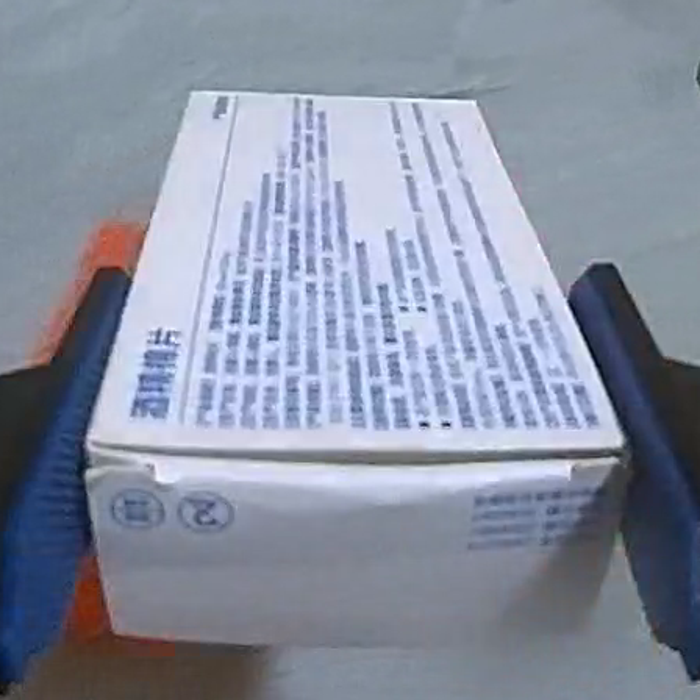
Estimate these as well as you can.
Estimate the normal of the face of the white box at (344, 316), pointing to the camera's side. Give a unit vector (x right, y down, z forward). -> (0.05, -0.81, -0.59)
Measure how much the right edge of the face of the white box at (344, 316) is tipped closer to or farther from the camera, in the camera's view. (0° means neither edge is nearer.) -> 5° farther from the camera
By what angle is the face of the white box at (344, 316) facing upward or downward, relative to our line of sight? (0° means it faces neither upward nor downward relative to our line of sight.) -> 56° upward
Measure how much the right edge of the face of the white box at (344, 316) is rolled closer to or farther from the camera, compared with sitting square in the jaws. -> 2° farther from the camera
